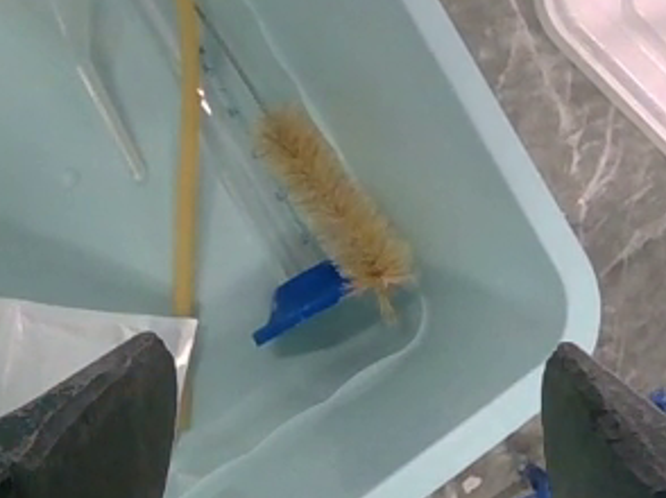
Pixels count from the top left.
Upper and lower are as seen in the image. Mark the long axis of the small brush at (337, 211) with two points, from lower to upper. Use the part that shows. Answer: (407, 309) and (267, 111)
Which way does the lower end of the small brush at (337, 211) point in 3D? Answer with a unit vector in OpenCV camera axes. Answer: [0.55, 0.79, -0.25]
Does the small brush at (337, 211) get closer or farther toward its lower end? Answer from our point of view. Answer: closer
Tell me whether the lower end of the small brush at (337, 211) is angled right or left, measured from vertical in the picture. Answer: right
